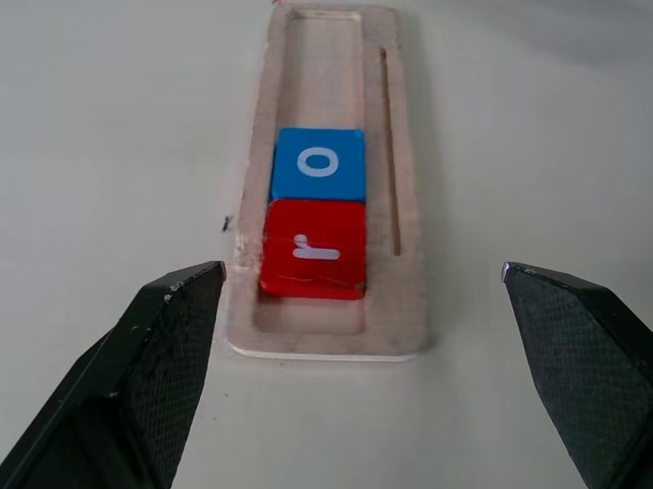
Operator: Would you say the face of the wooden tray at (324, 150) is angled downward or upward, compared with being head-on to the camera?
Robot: upward
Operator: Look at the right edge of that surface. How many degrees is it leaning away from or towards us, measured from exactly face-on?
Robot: 1 degree away from us
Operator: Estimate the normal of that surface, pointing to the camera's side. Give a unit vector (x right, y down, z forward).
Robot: (0.02, -0.47, -0.88)
